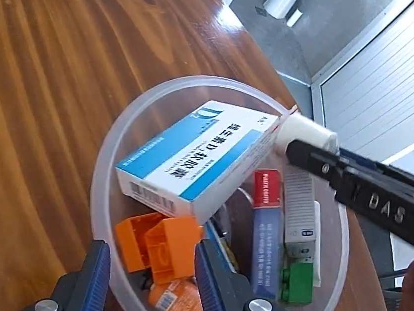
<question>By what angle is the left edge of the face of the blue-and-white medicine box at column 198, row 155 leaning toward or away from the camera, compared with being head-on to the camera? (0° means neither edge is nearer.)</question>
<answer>away from the camera by 7°</answer>
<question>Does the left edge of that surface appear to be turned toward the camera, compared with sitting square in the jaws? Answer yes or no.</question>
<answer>no</answer>
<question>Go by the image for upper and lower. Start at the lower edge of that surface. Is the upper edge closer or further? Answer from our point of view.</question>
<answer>further</answer>
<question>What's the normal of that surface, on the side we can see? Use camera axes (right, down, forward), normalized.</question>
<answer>x=-0.06, y=-0.80, z=-0.60</answer>
